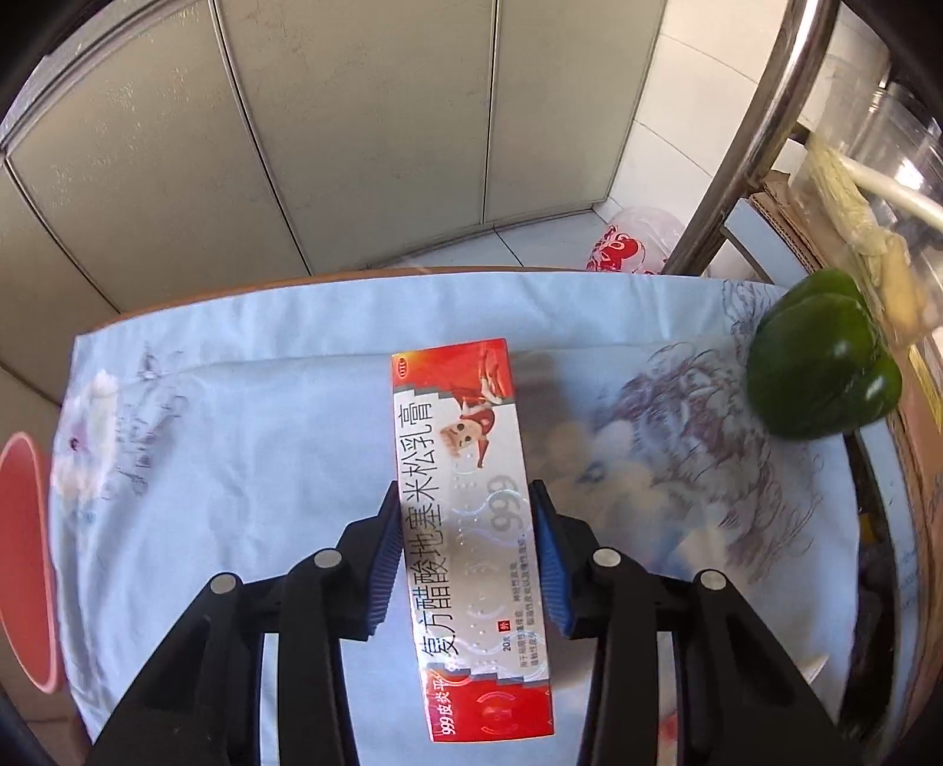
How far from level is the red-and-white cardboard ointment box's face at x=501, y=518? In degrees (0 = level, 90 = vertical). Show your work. Normal (right, down, forward): x=-0.07, y=-0.42, z=-0.91
Up: x=0.05, y=-0.35, z=-0.93
Result: 8°
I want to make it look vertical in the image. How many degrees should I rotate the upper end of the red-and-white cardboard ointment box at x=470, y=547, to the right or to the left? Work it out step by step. Ends: upper x=449, y=343; lower x=494, y=745
Result: Turn it right by 6°
